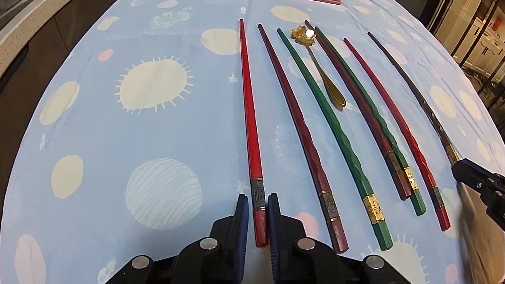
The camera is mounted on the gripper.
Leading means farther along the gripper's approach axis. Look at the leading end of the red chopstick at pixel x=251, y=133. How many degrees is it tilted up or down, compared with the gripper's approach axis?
43° up
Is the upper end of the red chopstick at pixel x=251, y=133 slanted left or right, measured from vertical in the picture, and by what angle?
6° left
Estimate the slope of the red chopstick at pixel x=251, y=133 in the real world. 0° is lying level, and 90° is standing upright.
0°
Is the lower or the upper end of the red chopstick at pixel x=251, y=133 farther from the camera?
The upper end
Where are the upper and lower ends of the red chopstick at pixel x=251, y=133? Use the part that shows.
x=240, y=19 and x=263, y=247
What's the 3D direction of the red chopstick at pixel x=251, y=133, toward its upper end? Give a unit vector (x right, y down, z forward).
x=-0.08, y=-0.85, z=0.53
